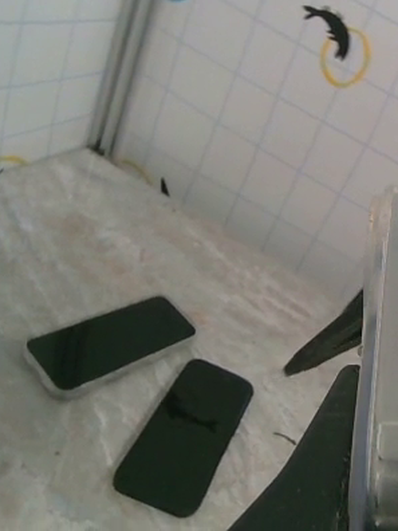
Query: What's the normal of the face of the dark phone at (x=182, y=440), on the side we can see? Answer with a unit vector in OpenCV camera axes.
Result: x=0.22, y=-0.73, z=-0.65
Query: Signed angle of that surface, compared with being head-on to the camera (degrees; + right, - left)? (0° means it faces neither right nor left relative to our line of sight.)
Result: 12
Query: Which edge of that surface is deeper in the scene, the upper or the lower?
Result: The upper edge.
